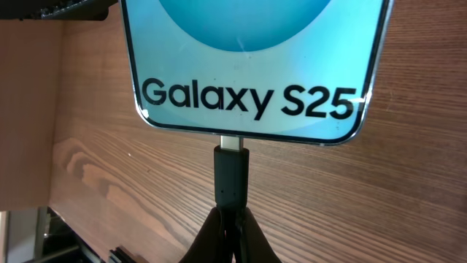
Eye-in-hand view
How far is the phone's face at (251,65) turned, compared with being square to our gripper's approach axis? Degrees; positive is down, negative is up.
-3

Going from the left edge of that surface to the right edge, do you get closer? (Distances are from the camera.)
Yes

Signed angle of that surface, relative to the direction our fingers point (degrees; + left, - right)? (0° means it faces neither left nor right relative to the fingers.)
15

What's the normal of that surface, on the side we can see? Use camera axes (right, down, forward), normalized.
x=-0.25, y=0.36, z=-0.90

